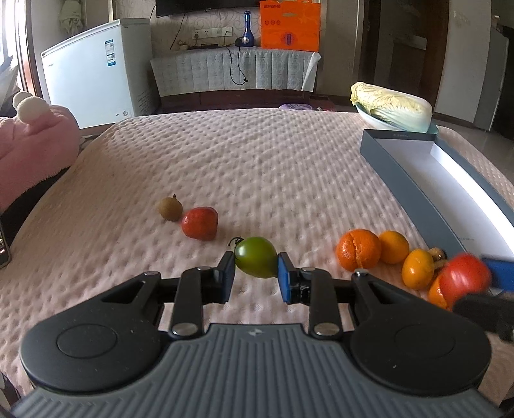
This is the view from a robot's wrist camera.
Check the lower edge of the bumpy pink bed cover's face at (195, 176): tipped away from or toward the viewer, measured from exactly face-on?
toward

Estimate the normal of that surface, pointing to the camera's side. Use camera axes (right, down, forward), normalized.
x=0.01, y=-0.74, z=-0.67

